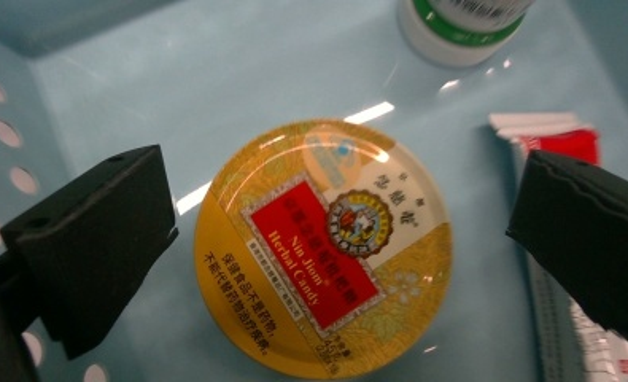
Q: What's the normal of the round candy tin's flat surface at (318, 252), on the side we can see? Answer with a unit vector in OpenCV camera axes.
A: (0.01, -0.06, -1.00)
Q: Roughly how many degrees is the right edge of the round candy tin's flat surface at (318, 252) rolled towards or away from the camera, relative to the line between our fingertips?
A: away from the camera by 1°
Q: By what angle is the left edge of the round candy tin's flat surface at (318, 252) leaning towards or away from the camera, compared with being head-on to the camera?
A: towards the camera by 2°
